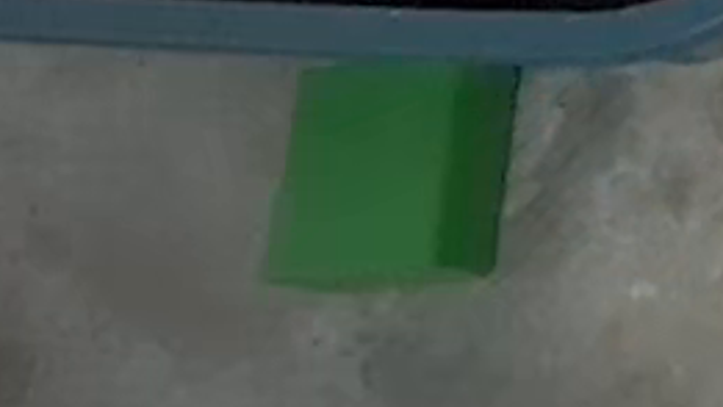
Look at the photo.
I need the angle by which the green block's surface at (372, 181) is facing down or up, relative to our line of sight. Up by 8°.
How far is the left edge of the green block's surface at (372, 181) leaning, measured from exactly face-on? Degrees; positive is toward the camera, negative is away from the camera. -39
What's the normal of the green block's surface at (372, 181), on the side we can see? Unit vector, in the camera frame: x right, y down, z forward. (-0.63, -0.10, -0.77)
